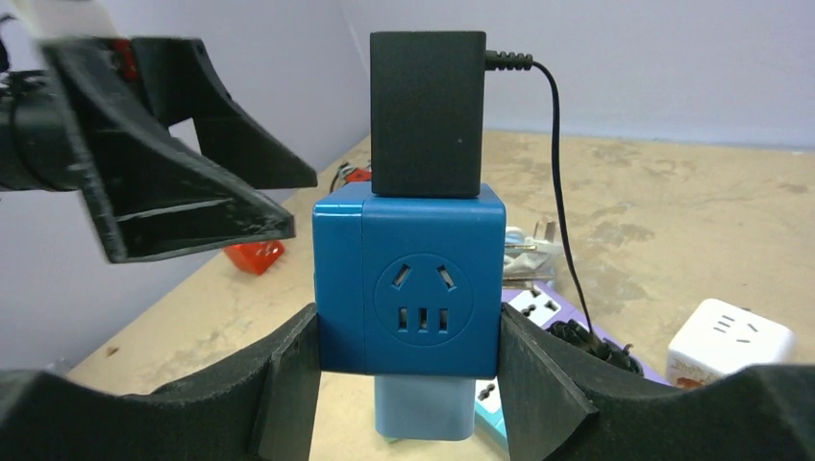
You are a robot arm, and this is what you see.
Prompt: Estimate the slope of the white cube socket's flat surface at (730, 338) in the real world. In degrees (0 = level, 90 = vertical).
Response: 2°

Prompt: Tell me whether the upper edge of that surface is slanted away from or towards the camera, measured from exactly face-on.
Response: Away

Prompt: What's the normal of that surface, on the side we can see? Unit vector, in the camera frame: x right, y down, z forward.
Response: (-0.34, -0.74, -0.58)

